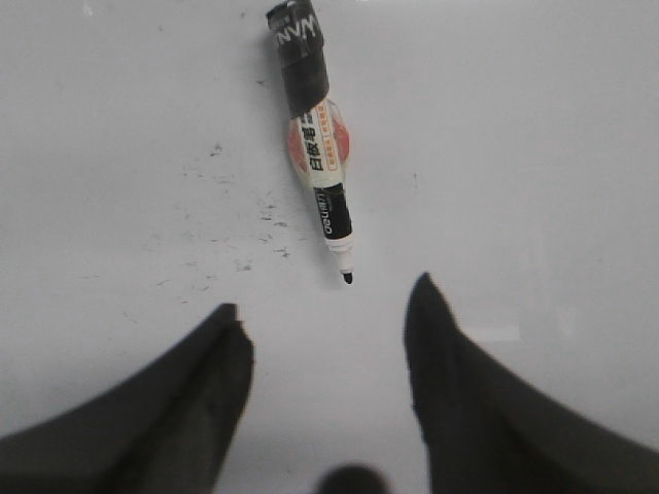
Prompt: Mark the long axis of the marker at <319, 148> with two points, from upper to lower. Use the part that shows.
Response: <288, 0> and <347, 283>

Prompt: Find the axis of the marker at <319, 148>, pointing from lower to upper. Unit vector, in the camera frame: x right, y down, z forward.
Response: [-0.19, -0.85, -0.49]

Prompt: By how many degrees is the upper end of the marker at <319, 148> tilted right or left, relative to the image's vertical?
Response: 12 deg left.

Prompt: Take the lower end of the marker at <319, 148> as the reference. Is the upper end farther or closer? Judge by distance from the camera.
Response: Closer.

